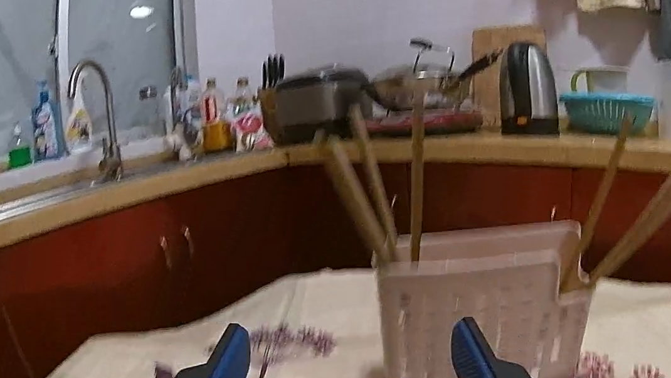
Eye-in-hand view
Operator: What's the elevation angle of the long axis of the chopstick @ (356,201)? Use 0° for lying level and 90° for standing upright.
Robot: 65°
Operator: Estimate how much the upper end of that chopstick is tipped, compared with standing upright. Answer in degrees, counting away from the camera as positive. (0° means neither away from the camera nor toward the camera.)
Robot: -17
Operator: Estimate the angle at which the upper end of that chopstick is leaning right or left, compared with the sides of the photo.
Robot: Left by 26°
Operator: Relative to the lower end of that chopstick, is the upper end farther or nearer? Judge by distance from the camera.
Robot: Nearer
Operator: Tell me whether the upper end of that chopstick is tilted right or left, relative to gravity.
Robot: Left
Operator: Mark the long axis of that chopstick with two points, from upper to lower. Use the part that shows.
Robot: (324,139) and (387,263)
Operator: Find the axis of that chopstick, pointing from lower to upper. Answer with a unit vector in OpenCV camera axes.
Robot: x=-0.42, y=-0.81, z=-0.40
